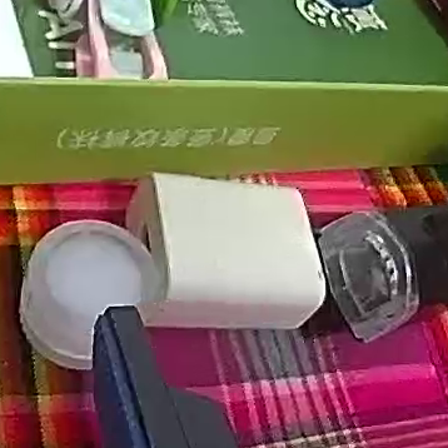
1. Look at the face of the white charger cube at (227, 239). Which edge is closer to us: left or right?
left
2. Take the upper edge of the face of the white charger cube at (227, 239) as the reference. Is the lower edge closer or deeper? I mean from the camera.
closer
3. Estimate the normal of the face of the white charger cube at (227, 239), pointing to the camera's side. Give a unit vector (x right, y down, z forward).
(0.42, -0.52, -0.74)
